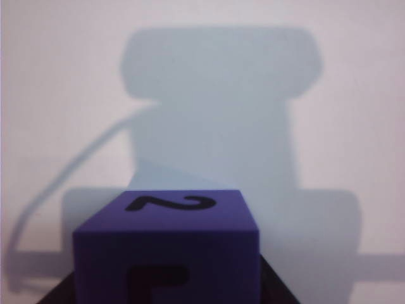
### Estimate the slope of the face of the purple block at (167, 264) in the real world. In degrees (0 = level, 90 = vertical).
4 degrees

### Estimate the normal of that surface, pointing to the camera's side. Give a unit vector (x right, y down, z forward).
x=0.02, y=0.03, z=-1.00

